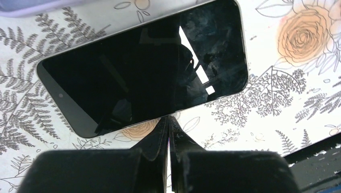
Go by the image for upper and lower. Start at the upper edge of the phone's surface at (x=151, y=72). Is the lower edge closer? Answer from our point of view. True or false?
false
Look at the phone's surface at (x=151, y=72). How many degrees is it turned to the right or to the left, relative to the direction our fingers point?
to the right by 4°
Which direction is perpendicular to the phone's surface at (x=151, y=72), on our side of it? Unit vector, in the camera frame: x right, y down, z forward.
x=0.05, y=0.38, z=-0.92
